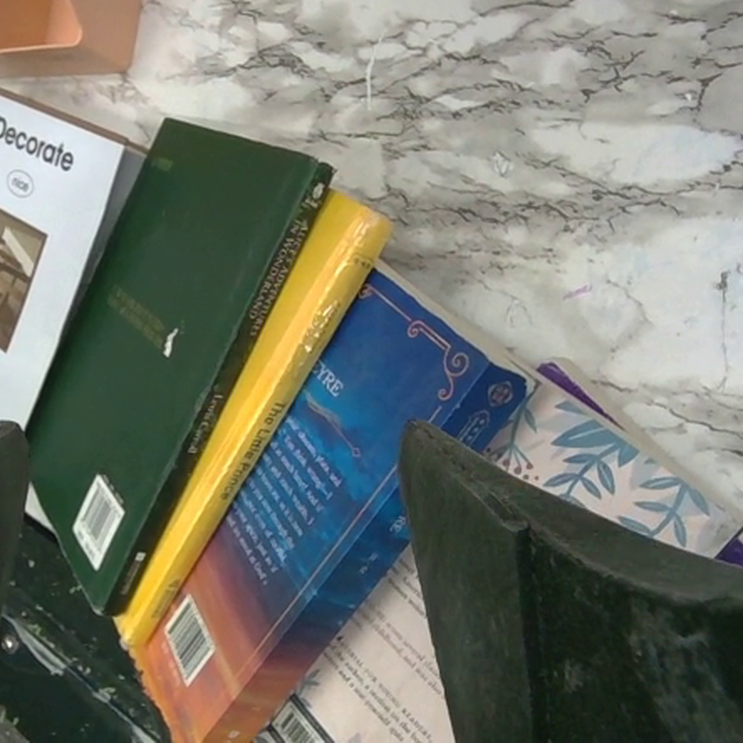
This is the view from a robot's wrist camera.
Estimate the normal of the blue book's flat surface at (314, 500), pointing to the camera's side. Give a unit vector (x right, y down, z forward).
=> [-0.63, -0.26, -0.73]
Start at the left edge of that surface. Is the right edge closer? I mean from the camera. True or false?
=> True
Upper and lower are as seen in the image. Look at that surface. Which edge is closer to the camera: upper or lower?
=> Lower
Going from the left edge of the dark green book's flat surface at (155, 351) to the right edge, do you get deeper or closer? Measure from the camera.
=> Closer
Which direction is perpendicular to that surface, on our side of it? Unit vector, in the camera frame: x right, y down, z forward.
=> [-0.62, -0.25, -0.74]
